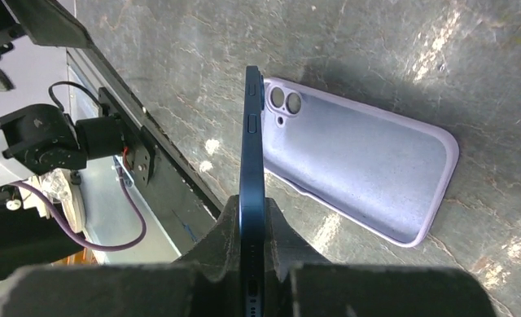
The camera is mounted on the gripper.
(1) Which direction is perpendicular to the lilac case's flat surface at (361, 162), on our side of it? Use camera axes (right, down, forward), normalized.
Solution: (-0.73, 0.21, -0.65)
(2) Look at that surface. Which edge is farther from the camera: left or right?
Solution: left
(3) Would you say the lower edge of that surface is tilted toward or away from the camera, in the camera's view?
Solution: away
